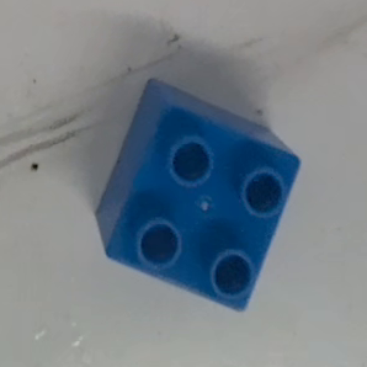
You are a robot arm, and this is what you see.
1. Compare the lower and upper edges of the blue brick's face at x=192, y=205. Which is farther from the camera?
Lower
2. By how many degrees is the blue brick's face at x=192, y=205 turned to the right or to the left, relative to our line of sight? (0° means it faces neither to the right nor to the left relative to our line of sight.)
Right by 13°
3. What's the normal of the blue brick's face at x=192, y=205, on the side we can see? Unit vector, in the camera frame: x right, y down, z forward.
(0.19, 0.37, -0.91)
